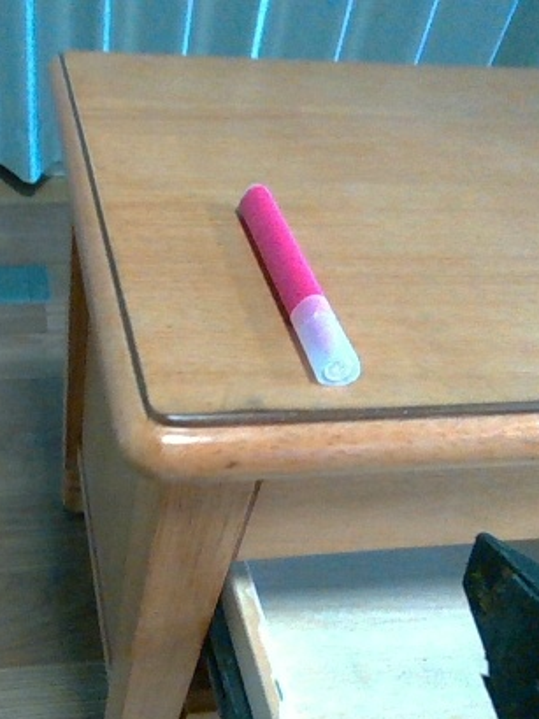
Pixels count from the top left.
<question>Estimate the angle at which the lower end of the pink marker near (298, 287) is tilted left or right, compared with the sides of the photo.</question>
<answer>right by 27°</answer>
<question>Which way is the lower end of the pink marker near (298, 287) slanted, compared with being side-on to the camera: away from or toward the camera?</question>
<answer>toward the camera</answer>
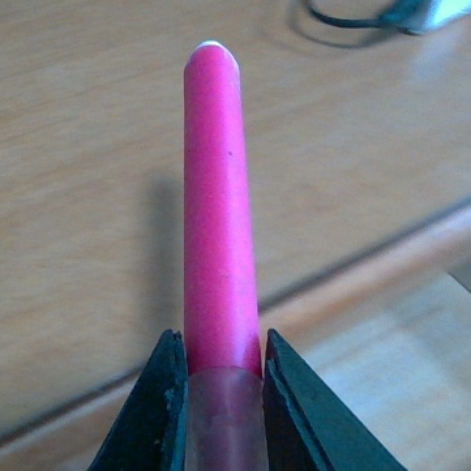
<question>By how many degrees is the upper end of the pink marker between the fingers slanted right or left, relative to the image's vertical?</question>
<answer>left by 2°</answer>
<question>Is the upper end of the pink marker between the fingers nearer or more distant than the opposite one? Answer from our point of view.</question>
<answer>more distant</answer>
